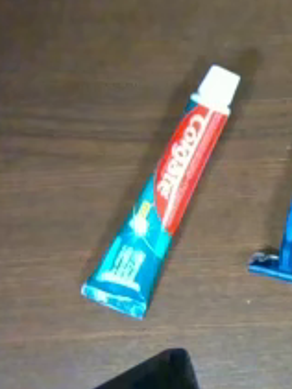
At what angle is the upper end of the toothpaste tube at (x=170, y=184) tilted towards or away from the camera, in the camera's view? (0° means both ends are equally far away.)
towards the camera by 10°
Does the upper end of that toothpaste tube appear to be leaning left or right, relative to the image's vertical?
right
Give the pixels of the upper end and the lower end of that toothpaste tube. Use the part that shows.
(x=227, y=70) and (x=108, y=309)
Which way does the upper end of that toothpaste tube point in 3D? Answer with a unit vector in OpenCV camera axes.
[0.39, -0.90, -0.19]
